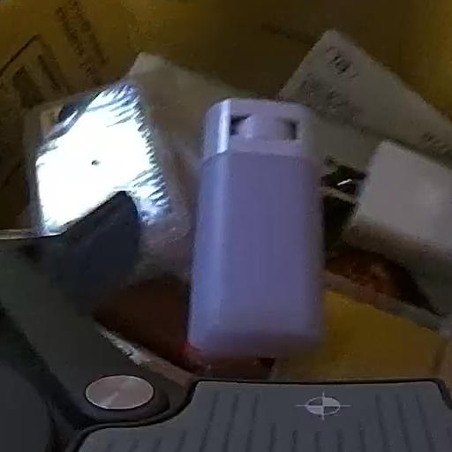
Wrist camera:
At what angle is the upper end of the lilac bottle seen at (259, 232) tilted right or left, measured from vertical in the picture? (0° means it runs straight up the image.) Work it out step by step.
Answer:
Ends: upper (260, 99); lower (259, 365)
Result: 0 degrees
